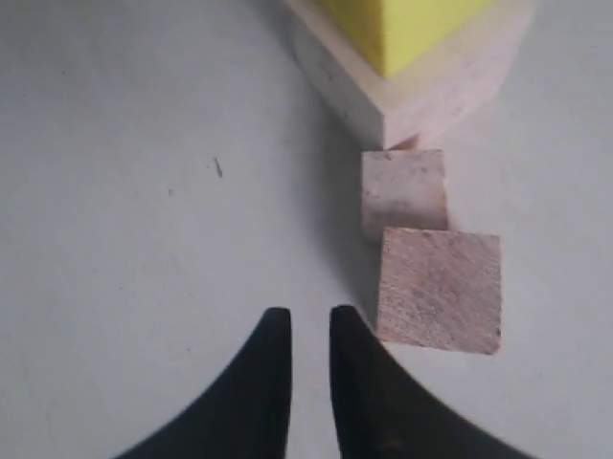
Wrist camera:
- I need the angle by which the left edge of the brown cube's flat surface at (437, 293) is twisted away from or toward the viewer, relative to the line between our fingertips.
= 10 degrees away from the viewer
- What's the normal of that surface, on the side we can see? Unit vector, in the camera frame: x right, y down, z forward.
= x=-0.16, y=-0.20, z=-0.97
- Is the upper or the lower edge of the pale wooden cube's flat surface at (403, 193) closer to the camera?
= the lower edge
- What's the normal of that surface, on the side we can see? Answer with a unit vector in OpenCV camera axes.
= x=-0.17, y=-0.21, z=-0.96
